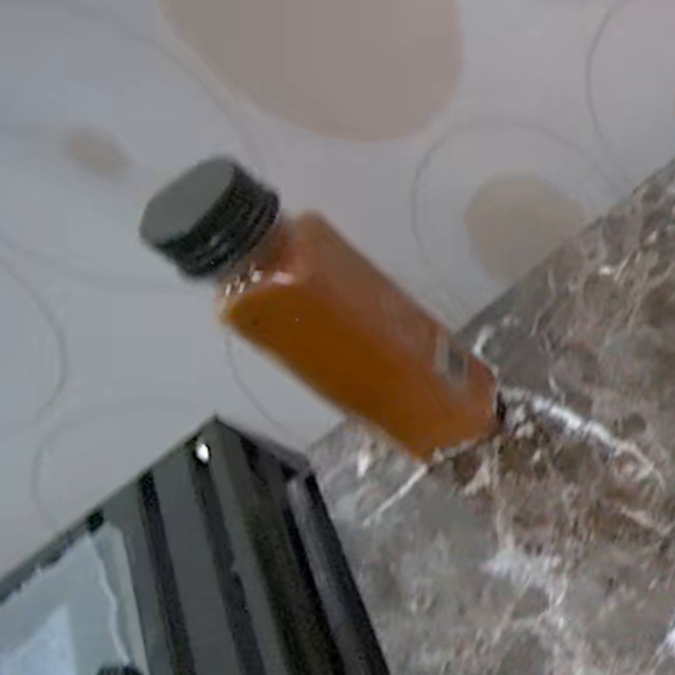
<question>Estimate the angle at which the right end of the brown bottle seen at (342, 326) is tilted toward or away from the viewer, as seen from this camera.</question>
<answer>20° away from the viewer</answer>
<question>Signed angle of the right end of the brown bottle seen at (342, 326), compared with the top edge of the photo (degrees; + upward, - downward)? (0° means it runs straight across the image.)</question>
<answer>-39</answer>
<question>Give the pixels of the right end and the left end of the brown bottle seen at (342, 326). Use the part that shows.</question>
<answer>(483, 440) and (166, 184)</answer>
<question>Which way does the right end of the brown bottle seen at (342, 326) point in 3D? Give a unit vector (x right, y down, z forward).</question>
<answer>(0.71, 0.62, 0.33)</answer>
